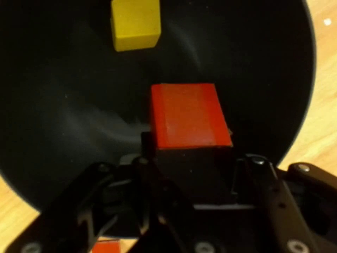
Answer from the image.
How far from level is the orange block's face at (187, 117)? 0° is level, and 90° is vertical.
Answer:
56 degrees
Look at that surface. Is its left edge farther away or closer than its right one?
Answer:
Closer
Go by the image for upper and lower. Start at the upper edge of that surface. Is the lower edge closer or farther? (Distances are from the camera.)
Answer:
Closer
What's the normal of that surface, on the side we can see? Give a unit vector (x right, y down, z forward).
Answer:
(0.16, -0.51, -0.85)
